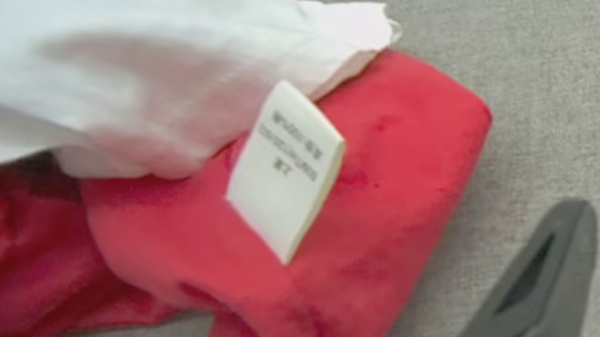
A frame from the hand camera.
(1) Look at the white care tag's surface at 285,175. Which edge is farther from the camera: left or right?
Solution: the left edge
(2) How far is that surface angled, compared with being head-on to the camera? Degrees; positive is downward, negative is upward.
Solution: -4
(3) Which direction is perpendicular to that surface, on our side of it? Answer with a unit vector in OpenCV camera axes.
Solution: x=-0.79, y=-0.05, z=-0.61
